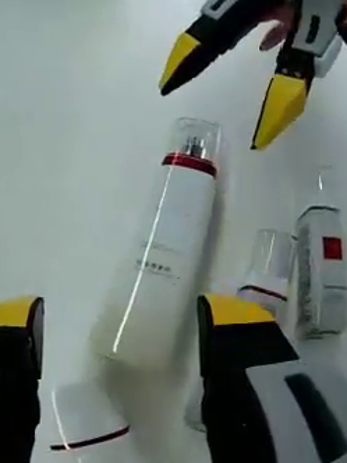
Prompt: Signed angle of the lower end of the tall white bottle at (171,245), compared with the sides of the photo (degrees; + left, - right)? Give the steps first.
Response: Ends: lower (131,365); upper (202,120)
Result: 16

